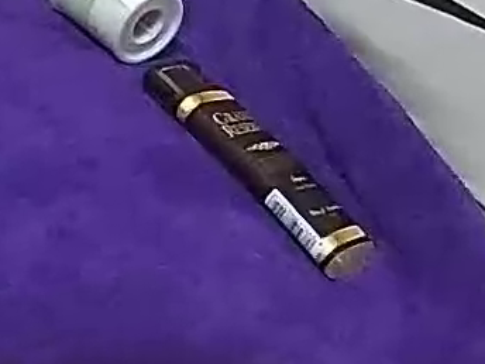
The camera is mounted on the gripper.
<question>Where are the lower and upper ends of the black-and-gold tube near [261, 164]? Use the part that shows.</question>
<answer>[360, 271] and [155, 64]</answer>
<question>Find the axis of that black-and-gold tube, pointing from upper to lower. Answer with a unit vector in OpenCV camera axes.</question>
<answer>x=0.67, y=0.67, z=-0.32</answer>
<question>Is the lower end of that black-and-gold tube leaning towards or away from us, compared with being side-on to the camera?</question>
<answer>towards us</answer>
